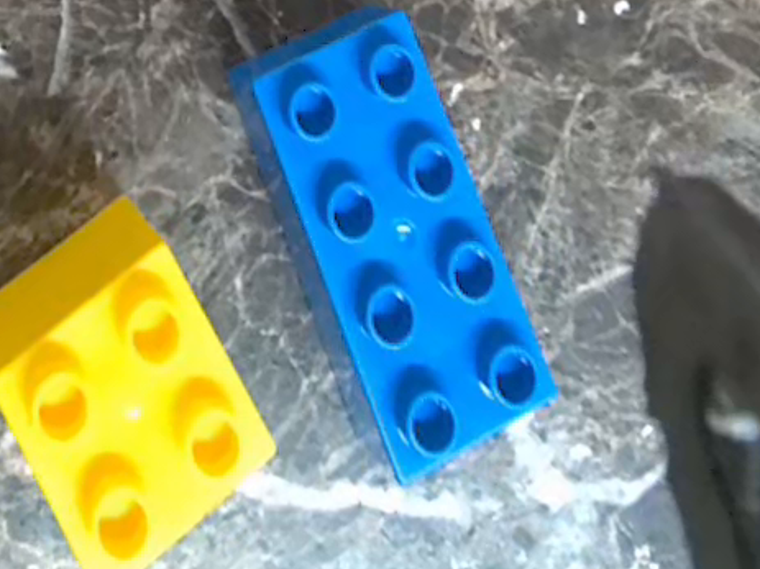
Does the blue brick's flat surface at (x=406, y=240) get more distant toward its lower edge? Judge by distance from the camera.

yes

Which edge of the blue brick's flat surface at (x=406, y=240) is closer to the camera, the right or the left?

left

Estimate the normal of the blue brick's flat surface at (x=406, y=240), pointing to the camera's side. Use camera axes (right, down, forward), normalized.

x=0.33, y=0.22, z=-0.92

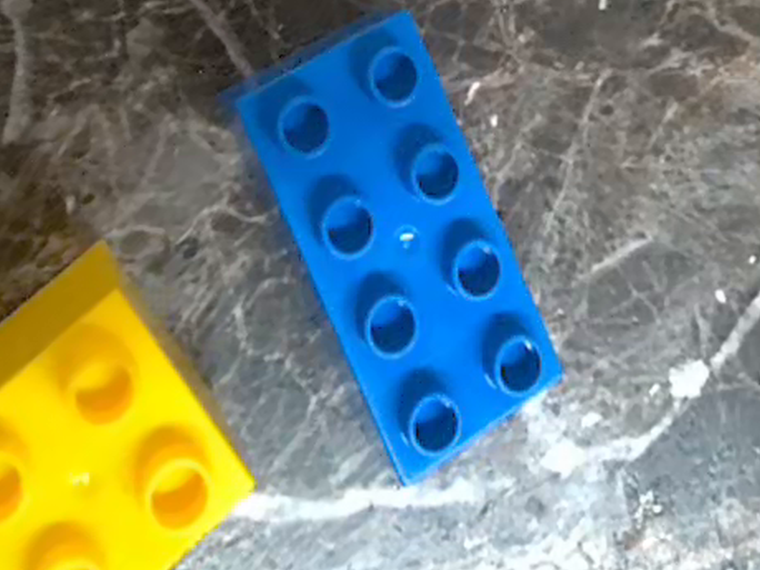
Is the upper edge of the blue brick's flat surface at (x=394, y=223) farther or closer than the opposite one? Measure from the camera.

closer

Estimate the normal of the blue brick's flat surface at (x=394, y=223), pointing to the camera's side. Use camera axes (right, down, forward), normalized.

x=0.27, y=0.20, z=-0.94

